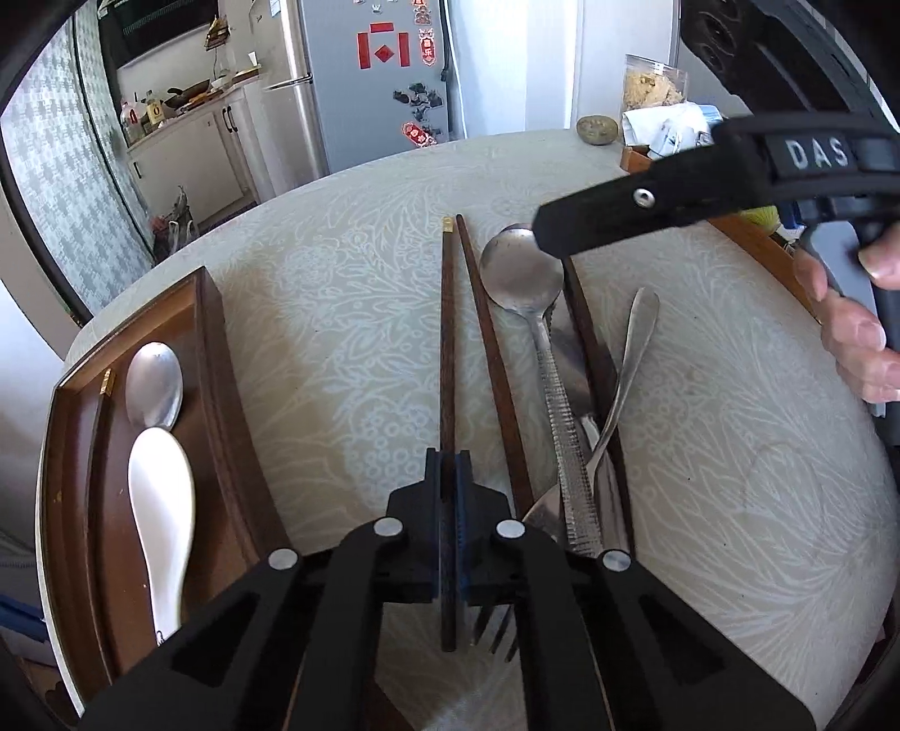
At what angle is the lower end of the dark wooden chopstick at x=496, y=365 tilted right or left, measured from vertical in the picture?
right by 13°

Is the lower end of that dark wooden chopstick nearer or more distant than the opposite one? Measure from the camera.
nearer

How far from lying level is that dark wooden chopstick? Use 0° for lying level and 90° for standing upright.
1°

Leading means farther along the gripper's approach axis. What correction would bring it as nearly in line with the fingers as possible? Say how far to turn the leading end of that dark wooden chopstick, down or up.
turn it down by 40°

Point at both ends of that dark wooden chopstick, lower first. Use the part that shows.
x=526, y=518 and x=458, y=214

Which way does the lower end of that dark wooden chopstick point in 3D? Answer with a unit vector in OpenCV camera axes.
[0.10, 0.80, -0.58]

